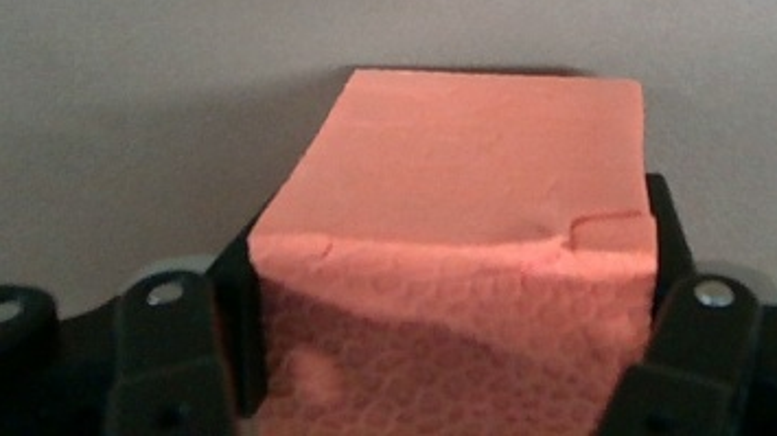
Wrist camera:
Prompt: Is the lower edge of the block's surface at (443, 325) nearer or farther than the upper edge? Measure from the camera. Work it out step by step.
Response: Normal (right, down, forward): [-0.20, 0.53, -0.82]
Result: Farther

